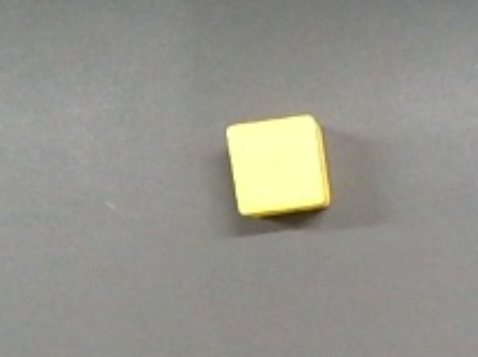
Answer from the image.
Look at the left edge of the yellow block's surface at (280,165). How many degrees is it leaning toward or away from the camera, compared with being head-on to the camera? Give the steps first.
Normal (right, down, forward): [-0.15, -0.10, -0.98]
Result: away by 6°
